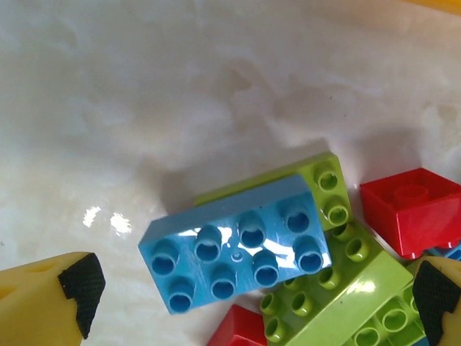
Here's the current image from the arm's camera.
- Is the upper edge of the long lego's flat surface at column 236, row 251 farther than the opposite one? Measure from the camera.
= Nope.
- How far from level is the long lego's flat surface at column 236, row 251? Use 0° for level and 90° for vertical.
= 5°.
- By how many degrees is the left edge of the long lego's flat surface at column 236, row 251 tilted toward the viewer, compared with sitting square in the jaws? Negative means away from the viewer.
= 2
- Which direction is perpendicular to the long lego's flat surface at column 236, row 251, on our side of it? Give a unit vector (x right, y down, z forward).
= [-0.05, 0.25, -0.97]
